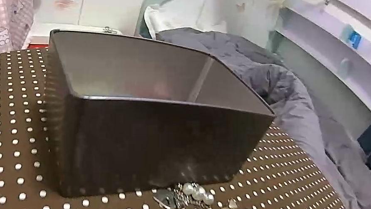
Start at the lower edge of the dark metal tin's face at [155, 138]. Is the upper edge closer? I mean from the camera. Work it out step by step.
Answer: Normal (right, down, forward): (0.47, 0.57, -0.68)
Result: yes
